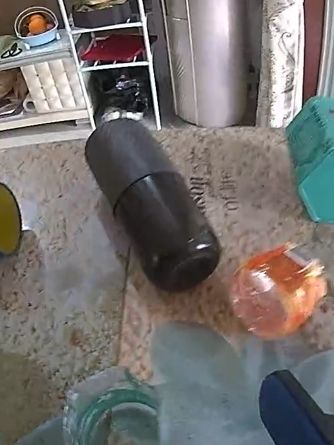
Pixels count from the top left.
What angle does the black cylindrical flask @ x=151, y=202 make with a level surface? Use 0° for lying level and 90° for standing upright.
10 deg
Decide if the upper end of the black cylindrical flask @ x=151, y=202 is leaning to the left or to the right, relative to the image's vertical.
Left
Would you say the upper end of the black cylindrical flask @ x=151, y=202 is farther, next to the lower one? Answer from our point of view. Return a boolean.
True
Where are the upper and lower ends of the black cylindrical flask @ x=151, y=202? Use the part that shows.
x=103, y=120 and x=196, y=286
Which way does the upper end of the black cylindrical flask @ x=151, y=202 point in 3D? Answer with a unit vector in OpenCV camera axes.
x=-0.42, y=-0.76, z=0.50
